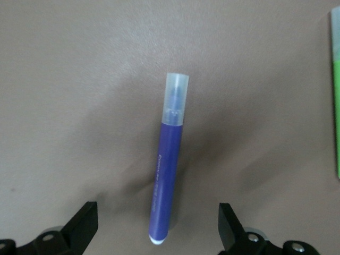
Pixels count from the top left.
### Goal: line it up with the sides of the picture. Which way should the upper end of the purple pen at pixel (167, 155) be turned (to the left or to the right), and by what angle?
Turn it left by 7 degrees

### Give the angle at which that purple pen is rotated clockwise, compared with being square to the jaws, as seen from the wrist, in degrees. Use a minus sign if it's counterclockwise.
8

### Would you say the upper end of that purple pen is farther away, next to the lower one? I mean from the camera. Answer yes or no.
No

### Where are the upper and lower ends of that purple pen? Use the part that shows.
(178, 73) and (156, 244)

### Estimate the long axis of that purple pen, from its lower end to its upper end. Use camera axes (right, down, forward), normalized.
[0.12, -0.98, -0.14]

